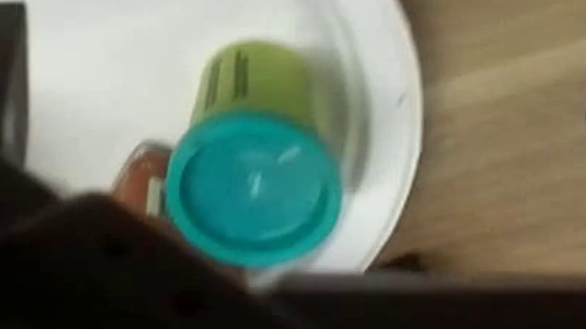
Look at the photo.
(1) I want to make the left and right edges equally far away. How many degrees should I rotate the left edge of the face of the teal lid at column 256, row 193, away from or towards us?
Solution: turn it away from us by 2°
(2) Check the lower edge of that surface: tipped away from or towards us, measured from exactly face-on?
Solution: away from us
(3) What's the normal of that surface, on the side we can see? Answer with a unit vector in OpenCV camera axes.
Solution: (0.06, 0.59, -0.80)
